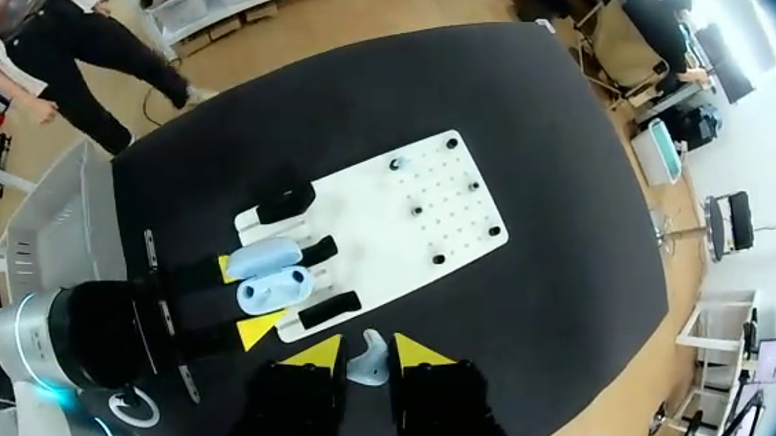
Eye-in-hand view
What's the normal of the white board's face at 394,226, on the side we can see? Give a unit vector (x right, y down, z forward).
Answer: (0.13, -0.19, -0.97)
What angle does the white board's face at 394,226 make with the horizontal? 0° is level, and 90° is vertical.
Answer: 0 deg
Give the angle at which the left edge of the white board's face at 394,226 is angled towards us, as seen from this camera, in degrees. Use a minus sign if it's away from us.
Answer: 9
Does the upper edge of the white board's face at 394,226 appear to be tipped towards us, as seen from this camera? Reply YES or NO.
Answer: NO
